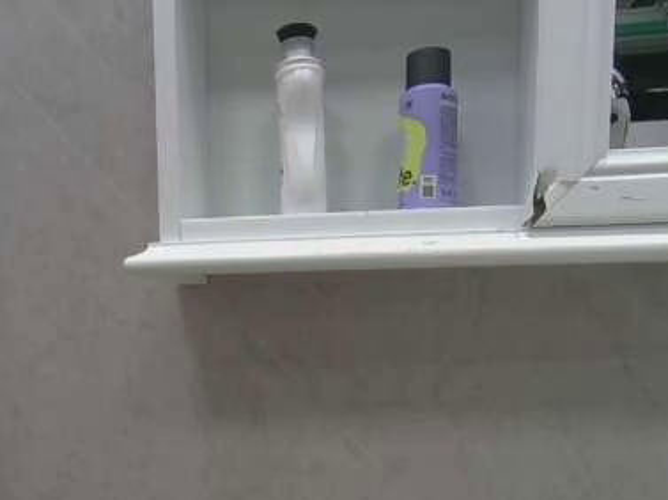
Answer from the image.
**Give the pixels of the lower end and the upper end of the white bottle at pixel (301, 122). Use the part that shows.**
(305, 212) and (297, 23)

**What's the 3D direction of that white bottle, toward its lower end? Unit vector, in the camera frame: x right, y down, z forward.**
[0.05, 0.98, -0.18]

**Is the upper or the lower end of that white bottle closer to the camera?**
The lower end.

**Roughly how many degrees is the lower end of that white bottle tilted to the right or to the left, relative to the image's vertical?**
2 deg to the right.

